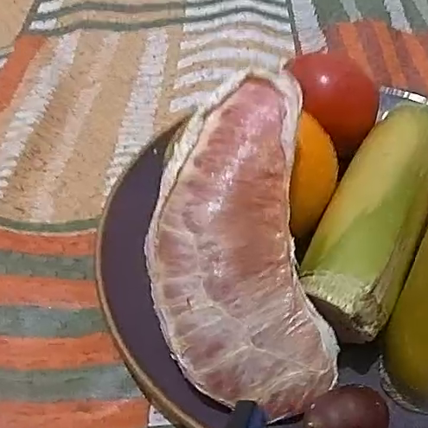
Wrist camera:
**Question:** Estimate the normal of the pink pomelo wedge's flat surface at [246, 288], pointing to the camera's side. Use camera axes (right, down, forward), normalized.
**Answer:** (0.08, -0.16, -0.98)

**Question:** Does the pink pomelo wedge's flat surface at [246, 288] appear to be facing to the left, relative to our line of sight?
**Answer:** no

